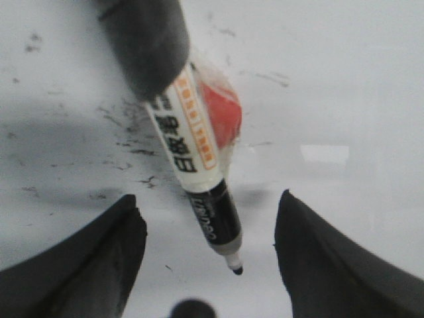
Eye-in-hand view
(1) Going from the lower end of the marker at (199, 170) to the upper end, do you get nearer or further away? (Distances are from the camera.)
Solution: nearer
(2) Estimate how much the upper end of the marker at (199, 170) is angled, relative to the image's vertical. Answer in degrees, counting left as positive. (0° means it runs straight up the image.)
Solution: 21
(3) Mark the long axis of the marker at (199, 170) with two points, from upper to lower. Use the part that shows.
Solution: (161, 71) and (239, 274)
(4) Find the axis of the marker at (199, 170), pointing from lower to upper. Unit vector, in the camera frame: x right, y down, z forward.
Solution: x=-0.26, y=-0.75, z=-0.61
